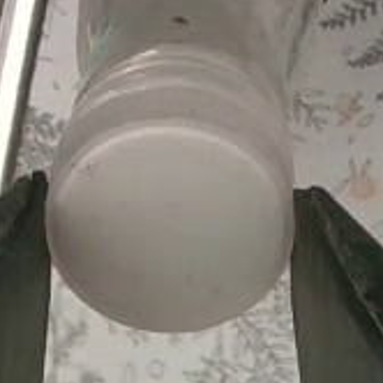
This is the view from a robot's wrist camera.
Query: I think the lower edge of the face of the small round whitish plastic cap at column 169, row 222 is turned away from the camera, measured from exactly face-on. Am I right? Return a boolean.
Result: true
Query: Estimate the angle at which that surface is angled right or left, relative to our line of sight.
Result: left by 3°
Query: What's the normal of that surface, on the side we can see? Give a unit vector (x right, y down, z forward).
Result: x=-0.02, y=0.47, z=-0.88
